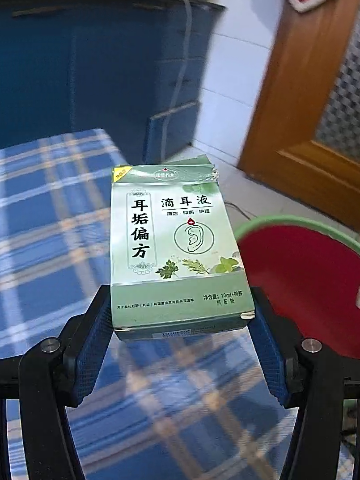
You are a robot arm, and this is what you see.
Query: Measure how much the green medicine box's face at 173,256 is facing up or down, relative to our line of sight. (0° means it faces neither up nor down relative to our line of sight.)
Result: up by 30 deg
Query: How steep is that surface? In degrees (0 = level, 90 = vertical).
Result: 10 deg
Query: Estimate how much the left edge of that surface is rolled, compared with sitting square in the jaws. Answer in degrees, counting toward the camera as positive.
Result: 2
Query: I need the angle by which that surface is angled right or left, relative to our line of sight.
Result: right by 1 deg
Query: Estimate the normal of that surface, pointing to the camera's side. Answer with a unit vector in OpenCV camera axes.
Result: (0.04, -0.55, -0.83)
